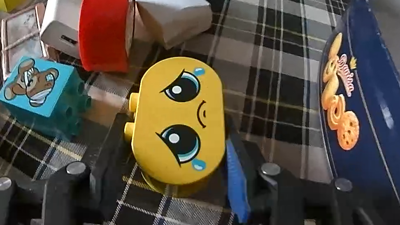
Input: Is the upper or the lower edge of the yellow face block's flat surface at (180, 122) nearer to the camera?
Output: Lower
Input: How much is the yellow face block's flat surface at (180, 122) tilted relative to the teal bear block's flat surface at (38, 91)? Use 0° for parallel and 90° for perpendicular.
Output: 3 degrees
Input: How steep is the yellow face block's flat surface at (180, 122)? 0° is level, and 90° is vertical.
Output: 3 degrees
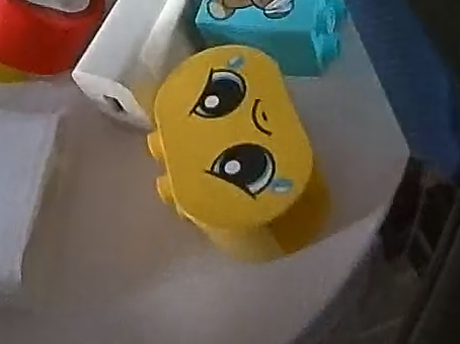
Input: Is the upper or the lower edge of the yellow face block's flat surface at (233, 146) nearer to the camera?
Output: Lower
